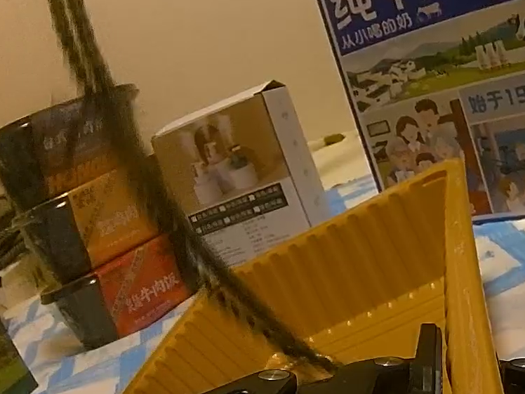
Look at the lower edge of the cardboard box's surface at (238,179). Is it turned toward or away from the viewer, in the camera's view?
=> away from the viewer
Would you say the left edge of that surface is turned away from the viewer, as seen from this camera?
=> yes
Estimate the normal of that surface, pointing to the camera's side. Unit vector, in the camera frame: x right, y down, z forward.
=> (-0.25, 0.23, -0.94)
